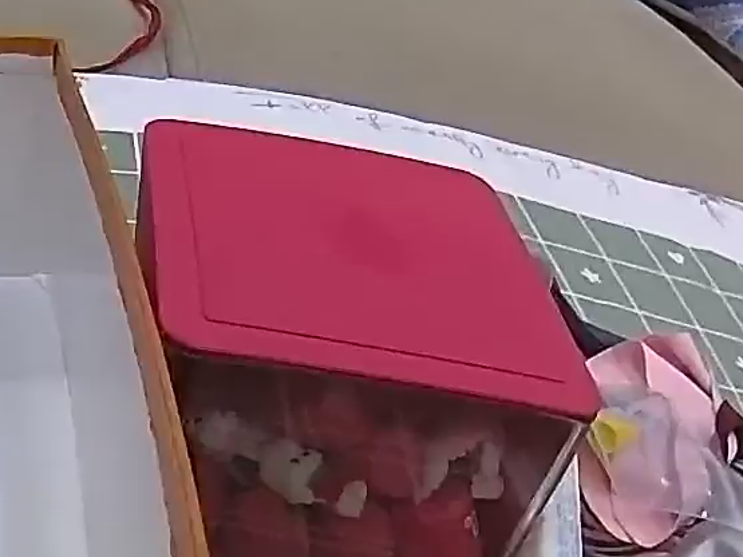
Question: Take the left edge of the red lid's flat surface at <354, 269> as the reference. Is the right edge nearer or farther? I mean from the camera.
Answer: farther

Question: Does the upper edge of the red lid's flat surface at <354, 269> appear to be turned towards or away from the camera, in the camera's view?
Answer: away from the camera

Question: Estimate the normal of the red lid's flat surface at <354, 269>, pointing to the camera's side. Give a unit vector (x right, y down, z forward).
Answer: [0.28, -0.81, -0.52]

